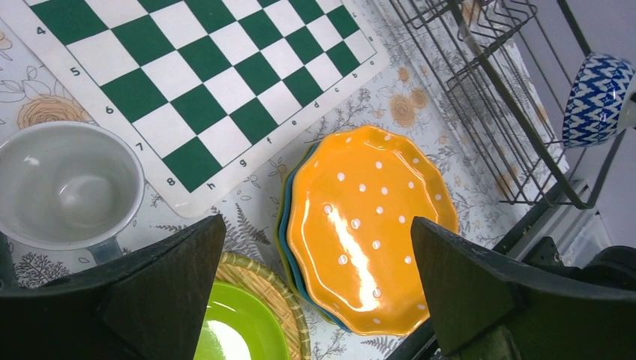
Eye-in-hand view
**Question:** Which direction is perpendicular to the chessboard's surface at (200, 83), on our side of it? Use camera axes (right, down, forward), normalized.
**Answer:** [0.48, -0.20, -0.86]

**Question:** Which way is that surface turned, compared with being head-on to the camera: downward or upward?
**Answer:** up

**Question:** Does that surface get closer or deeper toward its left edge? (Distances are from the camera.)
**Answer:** closer

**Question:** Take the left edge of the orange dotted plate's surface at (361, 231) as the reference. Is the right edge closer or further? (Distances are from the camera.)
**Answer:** further

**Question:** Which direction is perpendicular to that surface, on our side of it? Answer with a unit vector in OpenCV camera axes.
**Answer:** [0.47, -0.23, -0.85]

